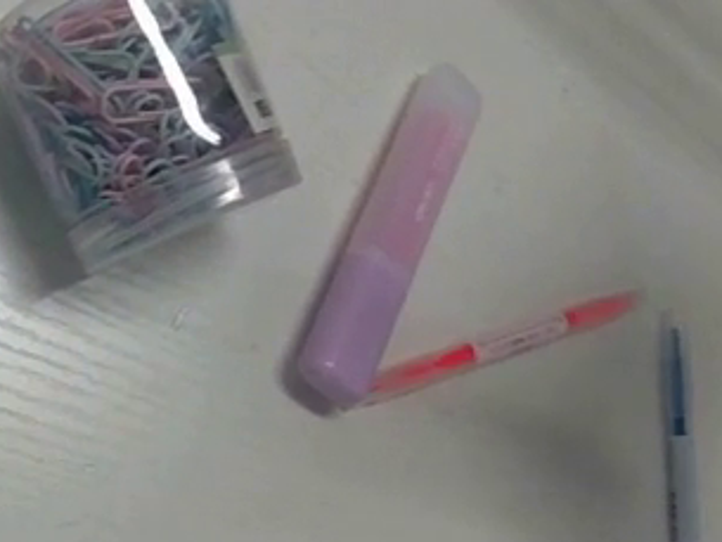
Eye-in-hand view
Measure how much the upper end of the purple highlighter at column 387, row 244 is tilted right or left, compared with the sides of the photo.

Right by 22 degrees.

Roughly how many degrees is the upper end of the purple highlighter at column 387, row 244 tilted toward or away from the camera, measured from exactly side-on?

Away by 33 degrees.

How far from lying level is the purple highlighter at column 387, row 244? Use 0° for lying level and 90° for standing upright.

3 degrees.

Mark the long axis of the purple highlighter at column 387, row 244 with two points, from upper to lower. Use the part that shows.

column 457, row 69 and column 323, row 400

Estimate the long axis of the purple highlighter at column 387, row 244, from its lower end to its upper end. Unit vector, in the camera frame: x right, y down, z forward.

[0.34, -0.80, 0.50]

